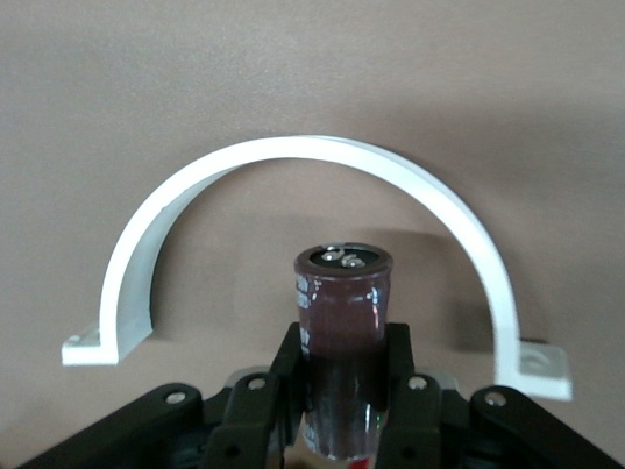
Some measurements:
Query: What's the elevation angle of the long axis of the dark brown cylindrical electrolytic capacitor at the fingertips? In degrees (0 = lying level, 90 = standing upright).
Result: 0 deg
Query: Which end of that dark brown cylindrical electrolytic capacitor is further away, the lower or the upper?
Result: the lower end
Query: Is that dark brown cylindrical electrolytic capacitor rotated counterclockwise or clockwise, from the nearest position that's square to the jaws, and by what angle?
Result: 2 deg clockwise
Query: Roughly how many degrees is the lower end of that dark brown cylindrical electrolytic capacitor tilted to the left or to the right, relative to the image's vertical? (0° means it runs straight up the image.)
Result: 0 deg
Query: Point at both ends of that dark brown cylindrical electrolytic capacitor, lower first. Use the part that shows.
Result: column 347, row 459 and column 345, row 243
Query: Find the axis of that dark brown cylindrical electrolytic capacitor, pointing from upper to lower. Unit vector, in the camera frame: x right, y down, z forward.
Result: [0.02, 0.96, 0.28]
